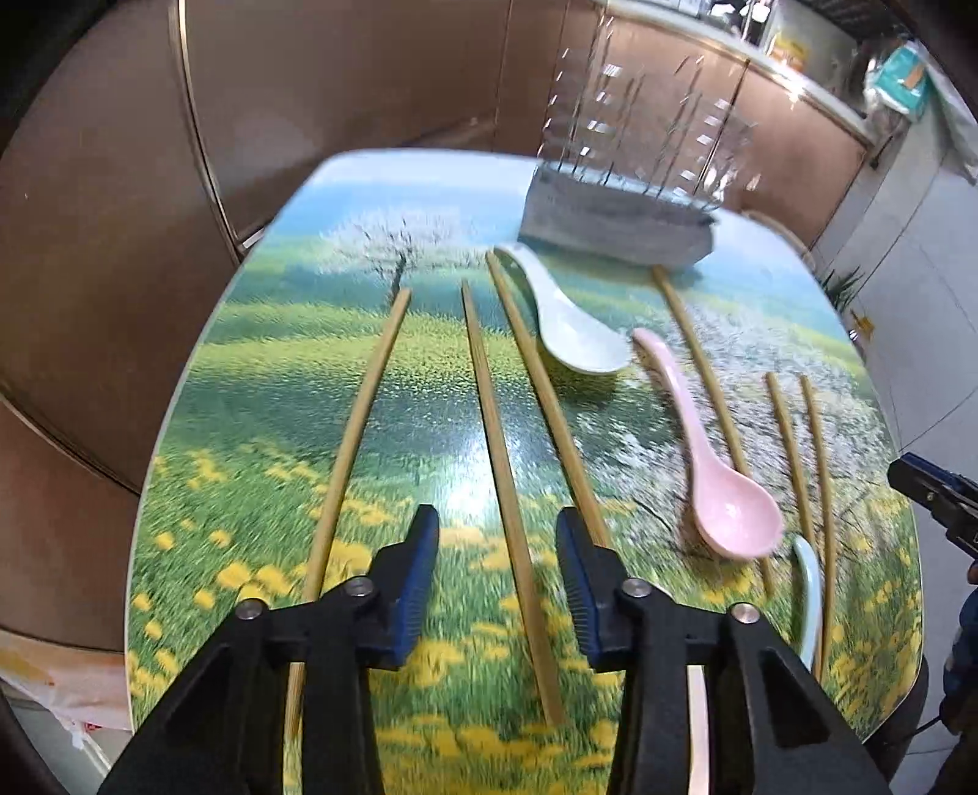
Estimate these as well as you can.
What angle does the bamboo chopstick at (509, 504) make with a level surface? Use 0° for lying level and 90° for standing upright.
3 deg
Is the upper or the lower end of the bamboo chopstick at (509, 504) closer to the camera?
the lower end
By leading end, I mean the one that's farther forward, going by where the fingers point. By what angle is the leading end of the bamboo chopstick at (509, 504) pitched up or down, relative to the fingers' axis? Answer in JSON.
{"direction": "up", "degrees": 43}
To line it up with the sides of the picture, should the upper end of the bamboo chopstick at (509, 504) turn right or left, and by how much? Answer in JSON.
{"turn": "right", "degrees": 12}
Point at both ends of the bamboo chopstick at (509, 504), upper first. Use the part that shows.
(463, 280) and (556, 725)
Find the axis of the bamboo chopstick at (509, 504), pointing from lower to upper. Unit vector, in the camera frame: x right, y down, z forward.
(-0.17, -0.81, 0.57)
